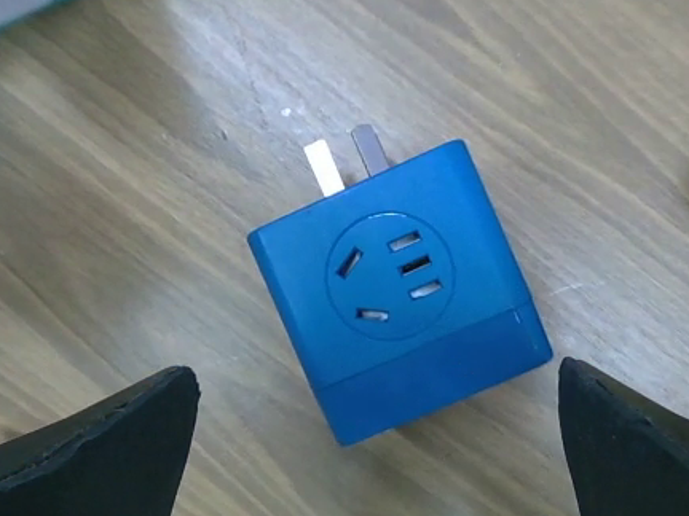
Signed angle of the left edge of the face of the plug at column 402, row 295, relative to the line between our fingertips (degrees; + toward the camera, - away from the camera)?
-4
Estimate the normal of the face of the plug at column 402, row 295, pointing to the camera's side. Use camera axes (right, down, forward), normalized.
(-0.17, -0.02, -0.99)
